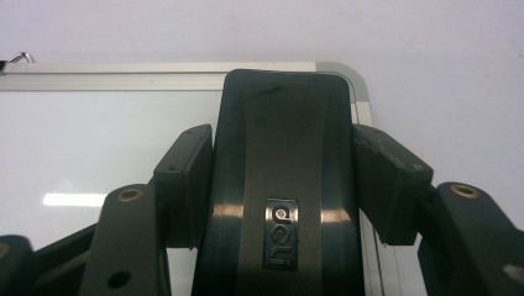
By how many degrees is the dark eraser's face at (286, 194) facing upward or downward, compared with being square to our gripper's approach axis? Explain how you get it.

Normal (right, down, forward): (0.00, -0.44, -0.90)
Fingers: (-0.01, -0.31, 0.95)
Result: 44 degrees up.

